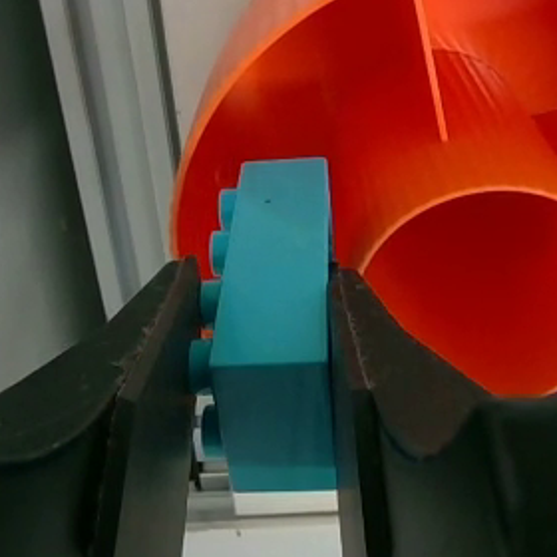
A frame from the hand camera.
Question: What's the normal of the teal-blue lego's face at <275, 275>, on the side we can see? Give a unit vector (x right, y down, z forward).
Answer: (-0.07, -0.79, -0.61)

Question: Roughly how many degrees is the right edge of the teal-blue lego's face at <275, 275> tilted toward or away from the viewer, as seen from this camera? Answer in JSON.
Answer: {"direction": "toward", "degrees": 7}

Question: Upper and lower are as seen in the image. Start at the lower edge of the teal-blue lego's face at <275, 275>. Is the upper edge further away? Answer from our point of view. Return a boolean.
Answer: true

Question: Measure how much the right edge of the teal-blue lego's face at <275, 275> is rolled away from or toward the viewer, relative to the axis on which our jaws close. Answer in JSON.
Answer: {"direction": "toward", "degrees": 3}

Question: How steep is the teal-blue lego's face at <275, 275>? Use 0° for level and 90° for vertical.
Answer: 85 degrees

